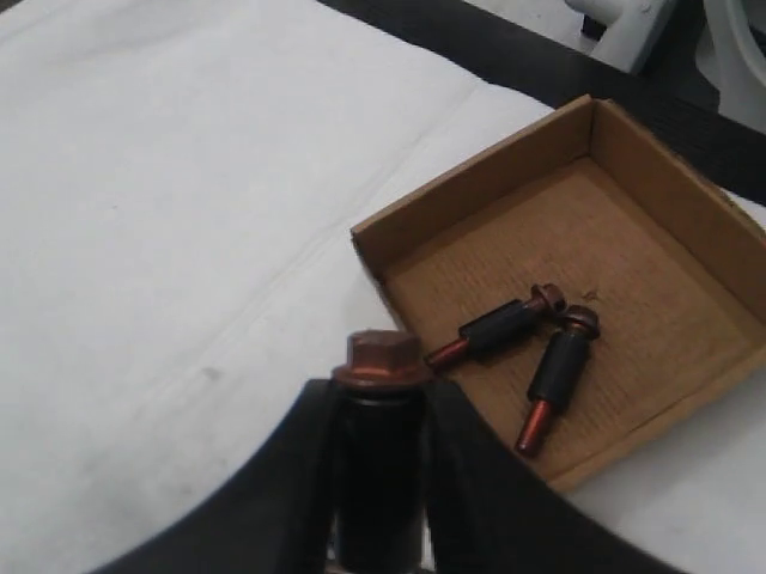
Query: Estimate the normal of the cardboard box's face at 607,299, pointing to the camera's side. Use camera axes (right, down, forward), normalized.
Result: x=-0.14, y=-0.45, z=-0.88
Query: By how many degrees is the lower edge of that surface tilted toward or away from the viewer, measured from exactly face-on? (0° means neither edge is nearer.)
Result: 26 degrees toward
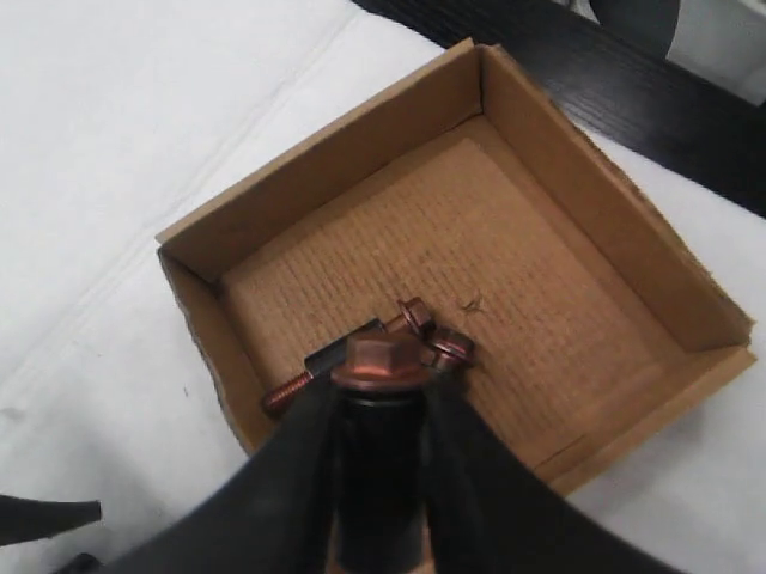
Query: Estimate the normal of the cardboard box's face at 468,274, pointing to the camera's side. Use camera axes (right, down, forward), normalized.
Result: x=-0.13, y=-0.29, z=-0.95
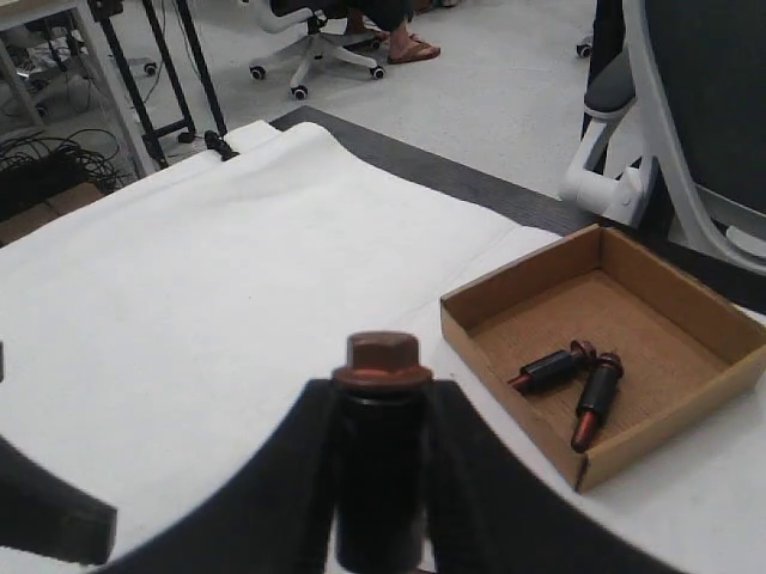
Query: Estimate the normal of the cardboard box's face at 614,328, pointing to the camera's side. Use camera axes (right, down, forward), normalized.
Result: x=-0.09, y=-0.73, z=-0.68
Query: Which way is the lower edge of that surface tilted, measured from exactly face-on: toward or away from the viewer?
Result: toward
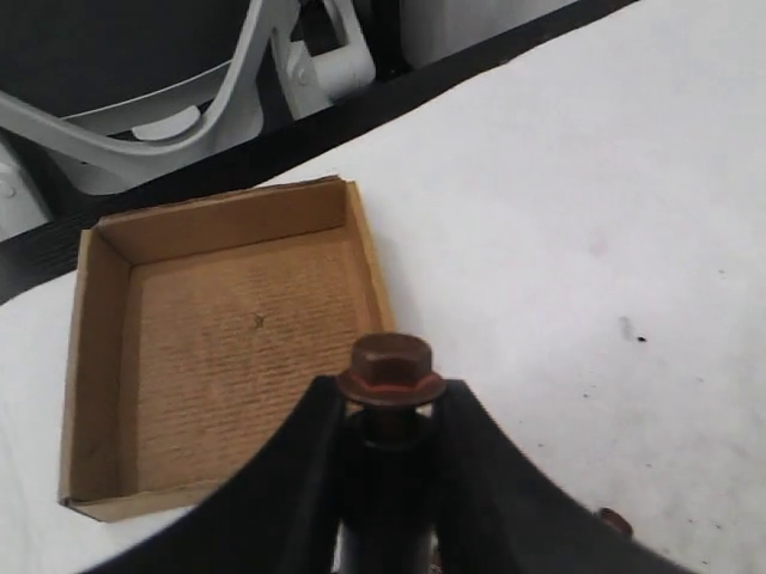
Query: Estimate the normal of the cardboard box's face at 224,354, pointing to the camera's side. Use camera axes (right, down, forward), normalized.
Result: x=-0.05, y=-0.54, z=-0.84
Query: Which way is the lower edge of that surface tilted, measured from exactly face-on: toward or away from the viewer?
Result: toward
